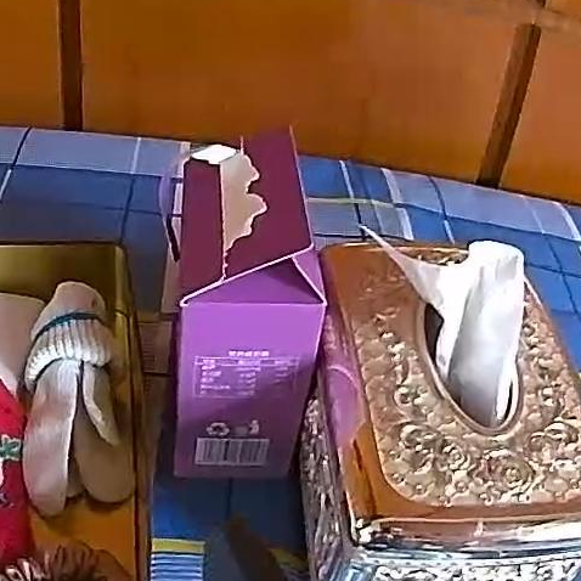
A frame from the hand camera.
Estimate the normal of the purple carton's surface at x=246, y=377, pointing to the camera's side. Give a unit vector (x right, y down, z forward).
[0.13, 0.64, -0.76]
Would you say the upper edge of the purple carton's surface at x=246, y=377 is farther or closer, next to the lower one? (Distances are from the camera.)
closer
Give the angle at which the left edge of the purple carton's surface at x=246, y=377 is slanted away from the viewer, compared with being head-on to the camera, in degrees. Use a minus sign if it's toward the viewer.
-6
